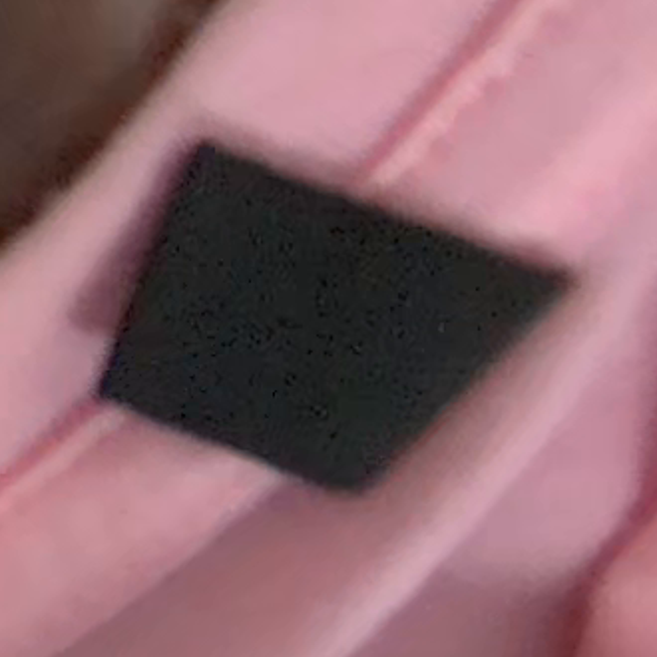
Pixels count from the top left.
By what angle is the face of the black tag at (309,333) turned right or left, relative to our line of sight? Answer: 38° right
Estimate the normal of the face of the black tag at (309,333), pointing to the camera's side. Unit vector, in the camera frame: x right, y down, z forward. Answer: (0.60, 0.30, -0.75)
